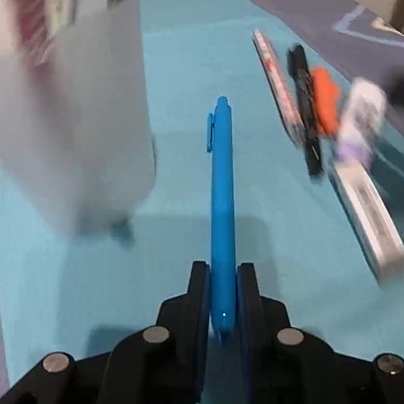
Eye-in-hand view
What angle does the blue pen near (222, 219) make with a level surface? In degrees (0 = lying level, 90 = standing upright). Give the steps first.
Ends: lower (224, 342); upper (220, 96)
Axis, upper to lower (right, down, forward): (-0.02, 0.82, -0.57)
Up: (0.00, -0.56, -0.83)
Result: 0°.
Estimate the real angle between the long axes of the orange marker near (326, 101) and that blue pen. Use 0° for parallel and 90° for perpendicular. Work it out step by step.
Ends: upper (322, 65); lower (330, 137)
Axis, lower to upper (right, down, forward): (0.18, -0.85, 0.49)
Other ends: upper (220, 96); lower (224, 342)
Other axis, lower to upper: (0.02, -0.82, 0.57)
Result: 10°.
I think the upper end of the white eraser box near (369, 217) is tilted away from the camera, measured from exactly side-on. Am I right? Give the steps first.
Ends: upper (337, 158); lower (398, 276)
Axis, lower to upper (right, down, forward): (-0.19, -0.80, 0.56)
Result: Yes.
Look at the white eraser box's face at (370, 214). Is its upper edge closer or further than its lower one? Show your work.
Normal (right, down, forward): (-0.22, -0.52, -0.83)
Result: Further.
